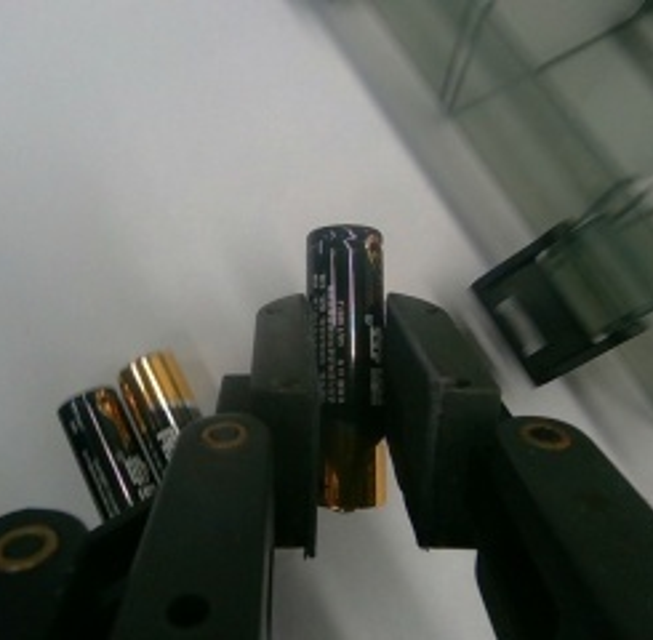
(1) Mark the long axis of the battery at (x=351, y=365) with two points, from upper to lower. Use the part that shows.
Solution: (x=349, y=224) and (x=353, y=510)
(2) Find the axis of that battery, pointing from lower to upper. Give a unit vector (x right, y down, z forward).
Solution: (-0.01, -1.00, 0.08)
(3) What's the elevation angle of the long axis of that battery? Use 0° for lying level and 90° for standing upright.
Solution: 9°
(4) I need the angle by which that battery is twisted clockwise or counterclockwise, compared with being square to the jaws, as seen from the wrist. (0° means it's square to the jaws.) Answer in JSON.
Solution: {"direction": "counterclockwise", "degrees": 1}
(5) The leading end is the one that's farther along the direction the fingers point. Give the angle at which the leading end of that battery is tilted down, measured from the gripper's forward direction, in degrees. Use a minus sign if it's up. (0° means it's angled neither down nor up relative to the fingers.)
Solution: -68
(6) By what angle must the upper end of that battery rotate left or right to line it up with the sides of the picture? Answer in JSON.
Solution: {"turn": "right", "degrees": 1}
